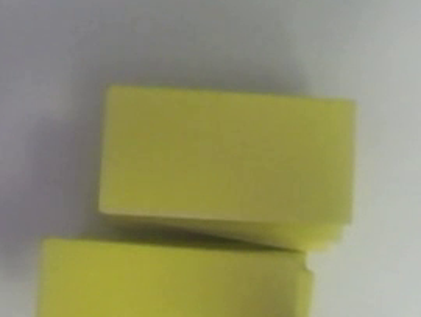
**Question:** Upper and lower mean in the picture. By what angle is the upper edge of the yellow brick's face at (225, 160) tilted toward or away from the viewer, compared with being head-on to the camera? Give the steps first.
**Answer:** Normal (right, down, forward): [0.08, -0.02, -1.00]
Result: 1° away from the viewer

